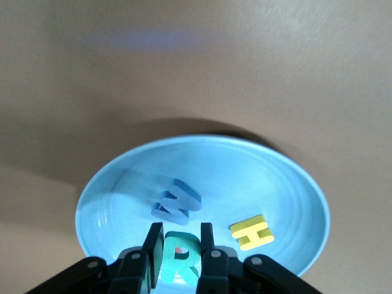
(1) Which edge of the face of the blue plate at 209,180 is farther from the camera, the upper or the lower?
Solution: lower
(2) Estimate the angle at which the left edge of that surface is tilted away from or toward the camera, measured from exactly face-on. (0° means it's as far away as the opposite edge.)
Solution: 4 deg toward
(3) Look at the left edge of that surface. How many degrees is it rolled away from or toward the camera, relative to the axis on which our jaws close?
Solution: 0 deg
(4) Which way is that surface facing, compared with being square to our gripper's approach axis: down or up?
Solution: down
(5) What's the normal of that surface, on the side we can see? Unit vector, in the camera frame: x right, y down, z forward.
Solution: x=0.00, y=0.50, z=-0.86
